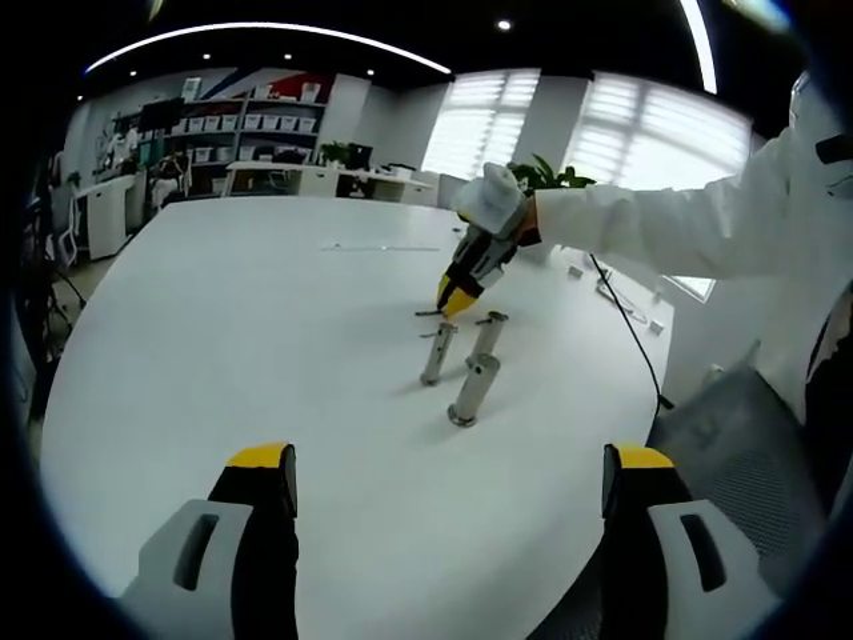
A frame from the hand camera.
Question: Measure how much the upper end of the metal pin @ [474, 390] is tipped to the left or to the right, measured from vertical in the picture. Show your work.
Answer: Ends: upper [492, 356]; lower [456, 424]
Result: Right by 28°.

